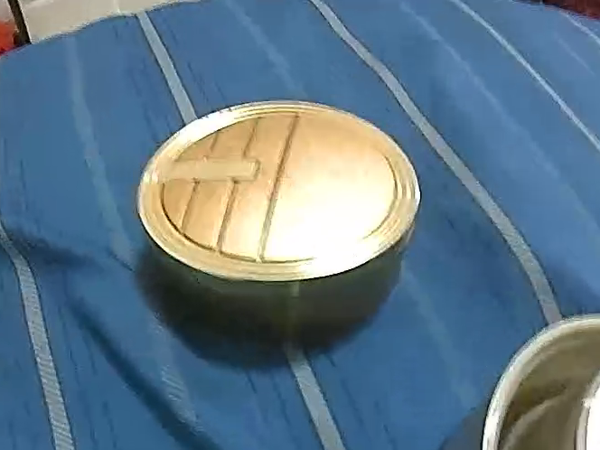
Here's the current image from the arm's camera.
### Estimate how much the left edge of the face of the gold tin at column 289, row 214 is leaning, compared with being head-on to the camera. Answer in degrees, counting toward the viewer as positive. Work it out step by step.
Normal (right, down, forward): [0.00, -0.65, -0.76]
Result: -1

